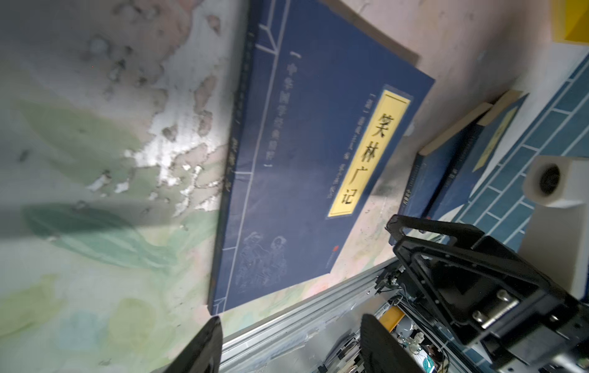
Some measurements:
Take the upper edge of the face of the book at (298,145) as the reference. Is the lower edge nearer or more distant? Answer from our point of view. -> More distant
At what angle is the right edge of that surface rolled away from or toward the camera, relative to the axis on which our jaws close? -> Away from the camera by 31 degrees
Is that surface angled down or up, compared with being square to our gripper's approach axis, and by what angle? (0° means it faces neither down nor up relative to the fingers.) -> Down by 16 degrees
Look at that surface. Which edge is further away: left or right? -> The right edge
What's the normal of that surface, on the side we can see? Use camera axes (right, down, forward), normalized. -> x=0.53, y=0.53, z=-0.66
